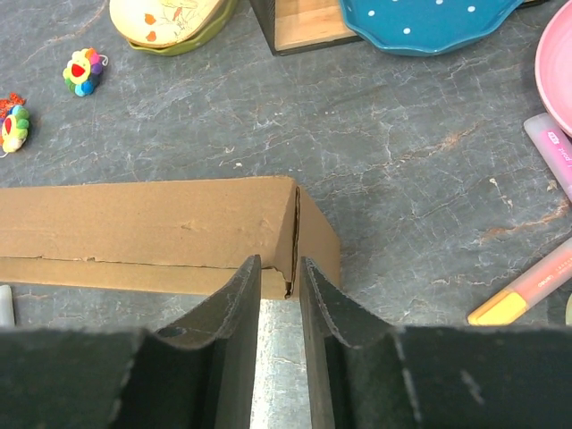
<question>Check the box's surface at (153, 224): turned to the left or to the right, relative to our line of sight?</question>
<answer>to the left</answer>
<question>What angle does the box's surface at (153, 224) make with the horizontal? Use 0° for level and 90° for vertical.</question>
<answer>22 degrees</answer>
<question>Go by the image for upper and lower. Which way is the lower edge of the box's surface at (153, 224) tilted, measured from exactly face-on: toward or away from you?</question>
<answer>toward me</answer>
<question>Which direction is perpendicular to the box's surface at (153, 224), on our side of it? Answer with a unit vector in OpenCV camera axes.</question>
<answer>x=-0.21, y=-0.59, z=-0.78</answer>
